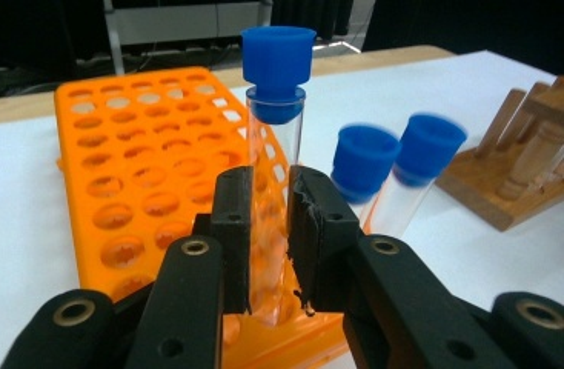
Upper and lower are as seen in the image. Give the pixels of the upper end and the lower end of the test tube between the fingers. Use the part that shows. (280, 26) and (262, 324)
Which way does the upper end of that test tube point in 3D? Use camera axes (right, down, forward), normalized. [0.07, -0.87, -0.49]
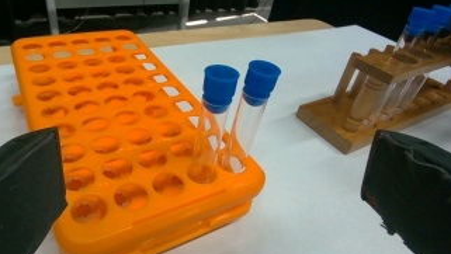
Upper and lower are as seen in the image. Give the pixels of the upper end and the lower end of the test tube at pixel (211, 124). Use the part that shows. (225, 65) and (198, 183)
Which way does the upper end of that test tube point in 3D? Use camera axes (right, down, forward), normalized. [0.20, -0.74, -0.64]
